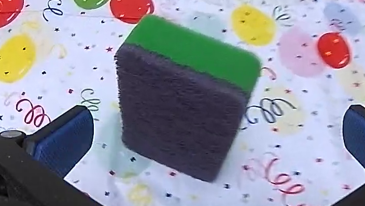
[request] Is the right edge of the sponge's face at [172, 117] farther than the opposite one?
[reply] No.
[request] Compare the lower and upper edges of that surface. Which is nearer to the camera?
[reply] The upper edge.
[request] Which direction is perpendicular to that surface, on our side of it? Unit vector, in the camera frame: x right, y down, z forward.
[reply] x=-0.38, y=0.75, z=-0.54
